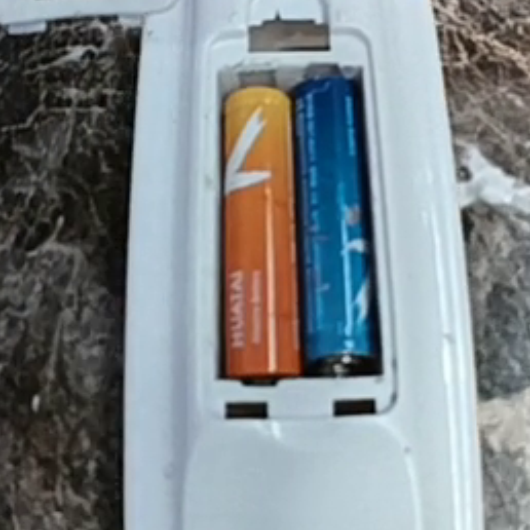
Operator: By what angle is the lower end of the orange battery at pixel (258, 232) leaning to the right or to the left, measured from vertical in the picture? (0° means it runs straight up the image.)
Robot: 3 deg right
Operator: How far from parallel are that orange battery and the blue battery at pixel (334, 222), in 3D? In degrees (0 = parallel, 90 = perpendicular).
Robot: 1 deg
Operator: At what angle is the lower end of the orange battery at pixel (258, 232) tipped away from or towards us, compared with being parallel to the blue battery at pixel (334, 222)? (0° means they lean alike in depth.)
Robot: 1 deg away
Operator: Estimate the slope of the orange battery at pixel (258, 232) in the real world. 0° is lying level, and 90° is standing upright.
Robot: 1 deg
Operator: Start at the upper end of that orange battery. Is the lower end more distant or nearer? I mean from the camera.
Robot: Nearer
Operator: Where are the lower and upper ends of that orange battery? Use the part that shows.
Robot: (267, 377) and (250, 87)
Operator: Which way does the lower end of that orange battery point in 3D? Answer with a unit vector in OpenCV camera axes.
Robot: x=0.06, y=0.95, z=-0.30
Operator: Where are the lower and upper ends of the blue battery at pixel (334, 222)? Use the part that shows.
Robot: (345, 375) and (322, 69)
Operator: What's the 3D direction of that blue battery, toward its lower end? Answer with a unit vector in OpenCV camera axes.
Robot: x=0.04, y=0.95, z=-0.31
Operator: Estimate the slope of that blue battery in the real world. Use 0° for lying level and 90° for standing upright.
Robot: 1 deg
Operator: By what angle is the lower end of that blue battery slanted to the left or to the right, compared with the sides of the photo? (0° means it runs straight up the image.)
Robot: 4 deg right
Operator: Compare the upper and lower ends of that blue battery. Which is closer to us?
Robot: Lower
